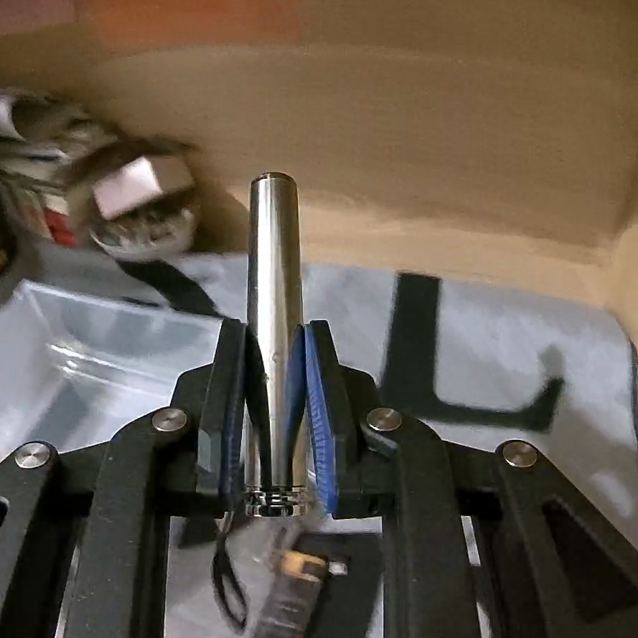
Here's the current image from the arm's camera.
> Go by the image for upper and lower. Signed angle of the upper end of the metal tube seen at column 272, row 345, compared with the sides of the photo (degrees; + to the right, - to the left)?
2
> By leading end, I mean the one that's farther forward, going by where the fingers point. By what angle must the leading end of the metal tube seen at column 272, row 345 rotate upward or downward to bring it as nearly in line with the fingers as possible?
Turn it 46° down
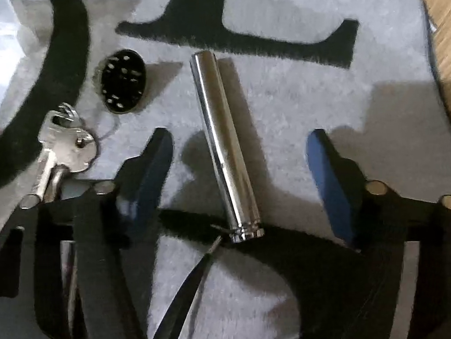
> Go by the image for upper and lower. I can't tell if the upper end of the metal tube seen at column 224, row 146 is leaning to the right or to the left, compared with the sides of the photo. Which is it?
Left
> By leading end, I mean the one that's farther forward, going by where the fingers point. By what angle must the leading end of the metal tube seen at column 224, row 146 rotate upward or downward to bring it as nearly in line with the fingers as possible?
Turn it 40° down
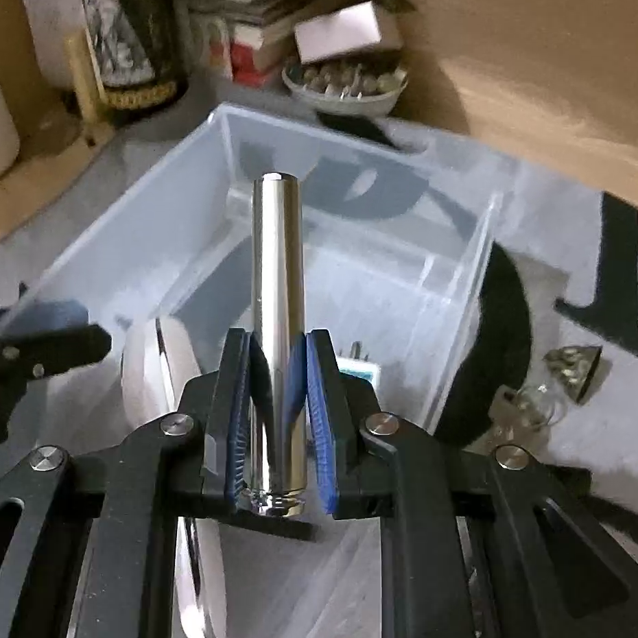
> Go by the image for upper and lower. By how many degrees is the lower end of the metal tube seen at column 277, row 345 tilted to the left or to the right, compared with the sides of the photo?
1° right
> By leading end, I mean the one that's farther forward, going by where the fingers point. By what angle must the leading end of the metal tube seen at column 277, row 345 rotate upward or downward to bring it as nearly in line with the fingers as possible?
Turn it 52° down
